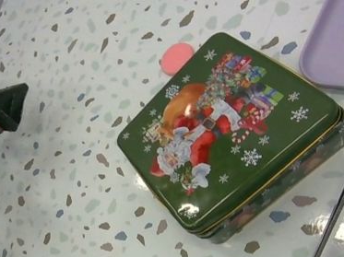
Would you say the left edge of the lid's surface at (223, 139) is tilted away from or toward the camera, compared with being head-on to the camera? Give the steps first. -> Normal (right, down, forward): x=-0.44, y=-0.42, z=-0.79
Result: Away.
